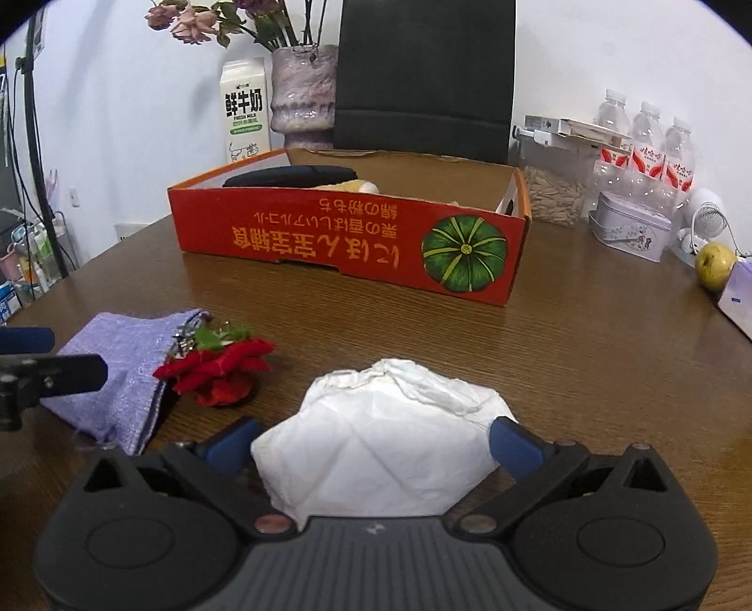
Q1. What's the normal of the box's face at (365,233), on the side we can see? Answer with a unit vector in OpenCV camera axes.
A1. (-0.33, 0.55, -0.77)

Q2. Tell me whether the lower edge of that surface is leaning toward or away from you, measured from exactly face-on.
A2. Away

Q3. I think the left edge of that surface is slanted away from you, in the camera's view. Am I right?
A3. Yes

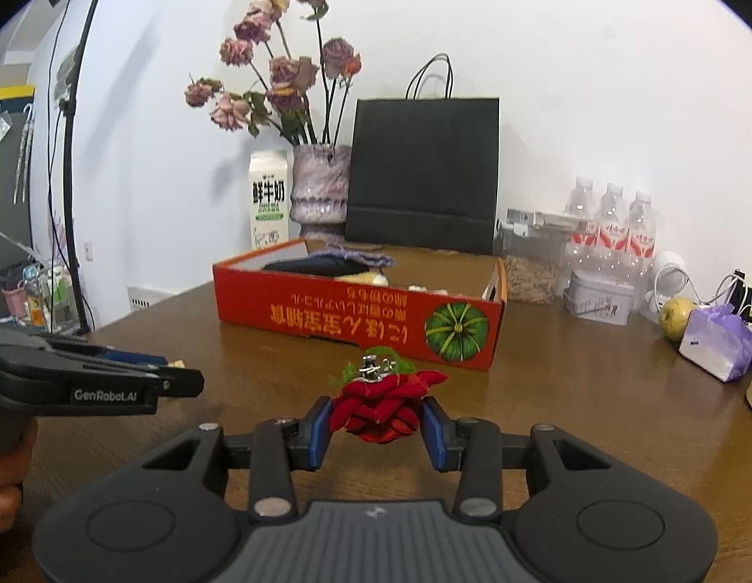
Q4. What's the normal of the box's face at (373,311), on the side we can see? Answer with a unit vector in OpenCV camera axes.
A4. (-0.32, 0.30, -0.90)

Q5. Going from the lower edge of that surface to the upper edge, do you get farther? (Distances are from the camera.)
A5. No

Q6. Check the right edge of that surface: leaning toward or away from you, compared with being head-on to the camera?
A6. Toward

